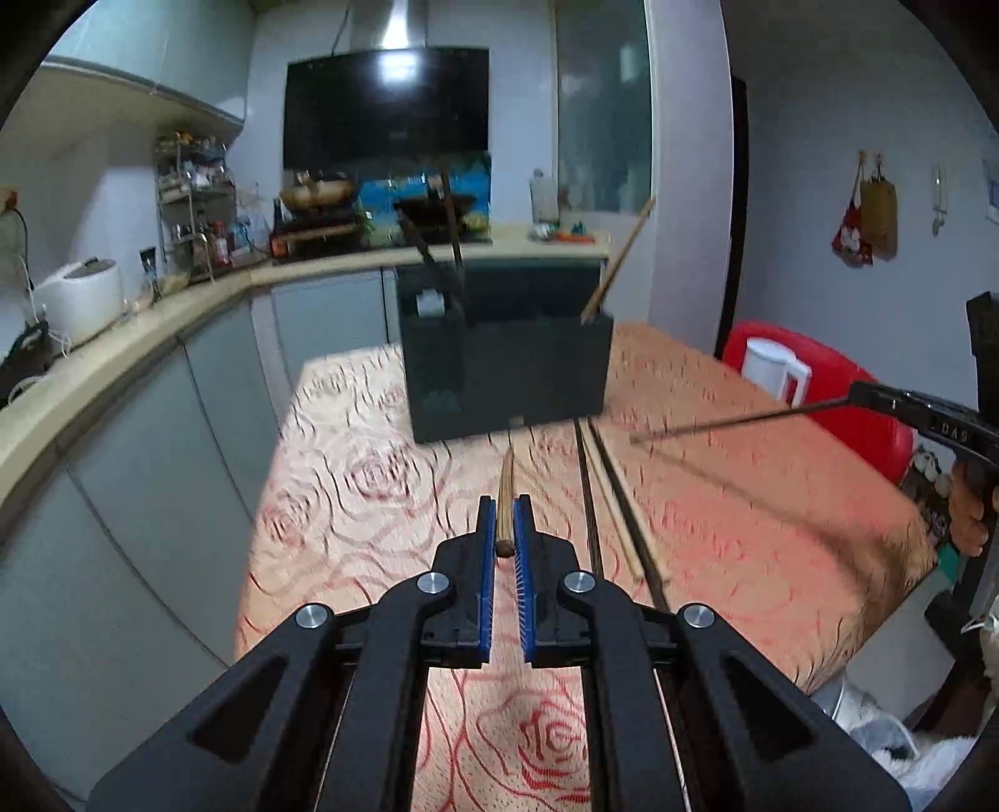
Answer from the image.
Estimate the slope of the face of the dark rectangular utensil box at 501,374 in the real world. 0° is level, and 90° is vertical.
88°.
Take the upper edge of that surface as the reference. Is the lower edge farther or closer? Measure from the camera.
Farther.
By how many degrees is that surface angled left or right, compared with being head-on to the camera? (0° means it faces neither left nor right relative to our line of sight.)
Right by 18°.
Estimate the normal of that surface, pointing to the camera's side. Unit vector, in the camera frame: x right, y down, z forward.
[0.28, 0.49, -0.83]
